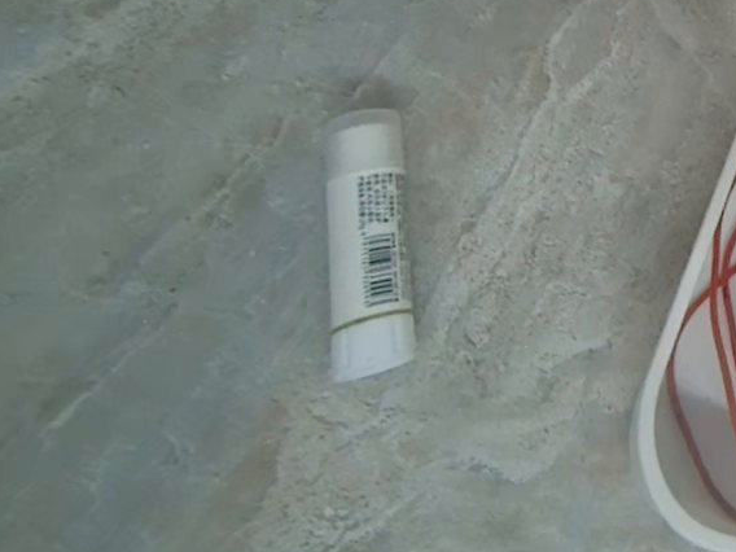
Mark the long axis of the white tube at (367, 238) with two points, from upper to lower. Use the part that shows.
(361, 110) and (373, 373)
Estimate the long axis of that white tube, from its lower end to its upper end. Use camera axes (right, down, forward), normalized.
x=-0.14, y=-0.97, z=0.21
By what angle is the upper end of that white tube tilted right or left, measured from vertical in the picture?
left by 3 degrees
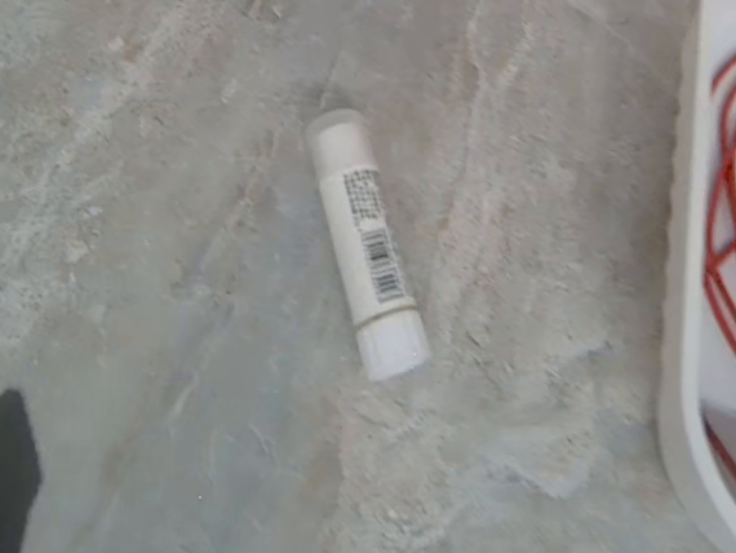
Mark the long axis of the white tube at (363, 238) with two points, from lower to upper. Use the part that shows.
(402, 375) and (327, 111)
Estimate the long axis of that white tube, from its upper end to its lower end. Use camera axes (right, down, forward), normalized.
x=0.31, y=0.92, z=-0.25
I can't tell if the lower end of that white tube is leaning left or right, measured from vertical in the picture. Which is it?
right
